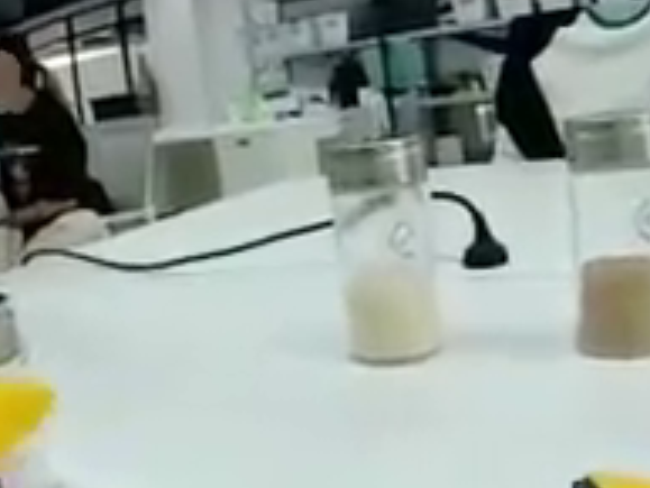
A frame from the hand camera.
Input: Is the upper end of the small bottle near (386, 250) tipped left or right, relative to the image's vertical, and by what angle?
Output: Left by 5 degrees.
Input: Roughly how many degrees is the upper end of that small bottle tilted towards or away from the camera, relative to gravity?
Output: 0 degrees.
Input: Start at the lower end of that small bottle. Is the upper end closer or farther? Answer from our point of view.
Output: Closer.
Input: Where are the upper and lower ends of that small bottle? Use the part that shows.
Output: (375, 138) and (396, 363)
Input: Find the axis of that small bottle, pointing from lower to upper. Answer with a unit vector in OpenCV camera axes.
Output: x=-0.11, y=-0.97, z=-0.21
